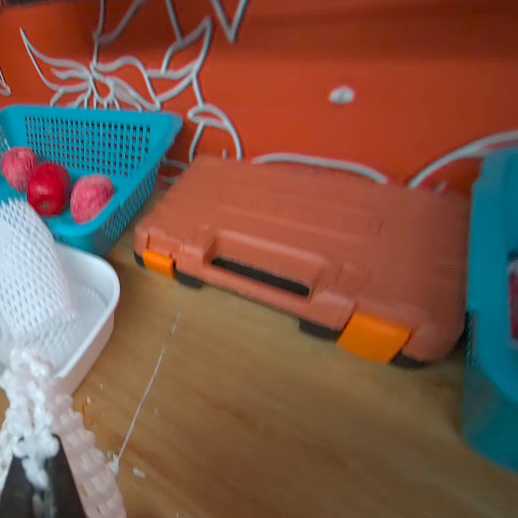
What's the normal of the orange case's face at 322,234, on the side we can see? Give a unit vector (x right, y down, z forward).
[0.18, -0.73, -0.66]
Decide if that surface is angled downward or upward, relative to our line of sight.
up
